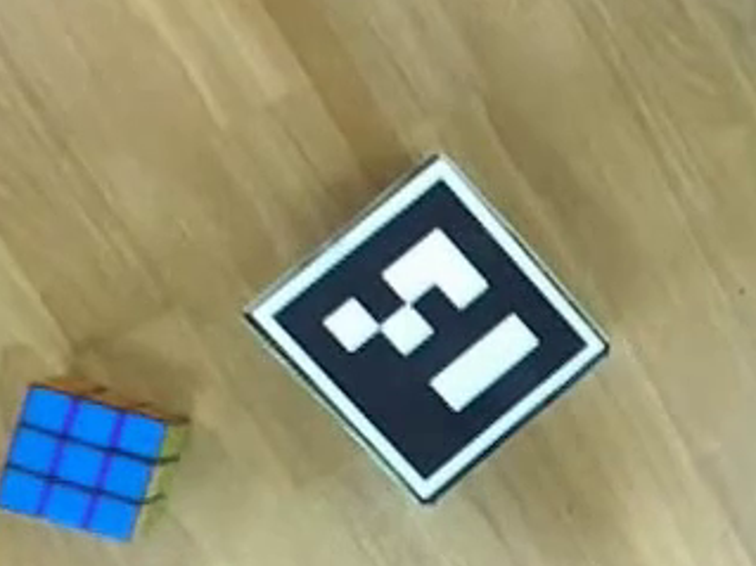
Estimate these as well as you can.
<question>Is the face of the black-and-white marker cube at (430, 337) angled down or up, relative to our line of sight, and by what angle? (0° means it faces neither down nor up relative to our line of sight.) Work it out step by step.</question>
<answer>Normal (right, down, forward): x=-0.10, y=-0.01, z=-1.00
Result: 1° down</answer>
